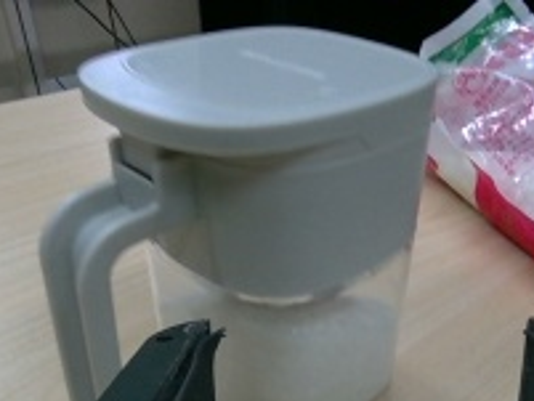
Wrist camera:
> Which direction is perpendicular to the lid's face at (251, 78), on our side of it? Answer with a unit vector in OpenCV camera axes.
x=-0.02, y=-0.89, z=-0.46
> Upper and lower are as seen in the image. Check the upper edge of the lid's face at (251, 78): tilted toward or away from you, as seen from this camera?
Away from me.
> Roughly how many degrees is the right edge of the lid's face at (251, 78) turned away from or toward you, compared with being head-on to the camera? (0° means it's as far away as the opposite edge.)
4 degrees toward me.
